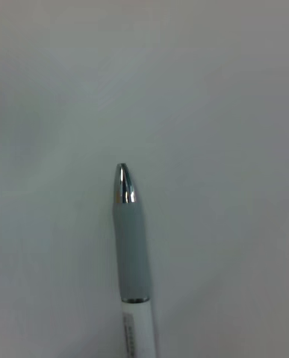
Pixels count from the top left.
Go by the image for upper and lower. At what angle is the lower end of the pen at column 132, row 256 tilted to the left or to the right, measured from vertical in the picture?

6° right

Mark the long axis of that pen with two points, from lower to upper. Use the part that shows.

column 142, row 357 and column 123, row 163

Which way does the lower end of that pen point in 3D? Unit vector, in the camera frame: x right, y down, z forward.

[0.09, 1.00, -0.03]

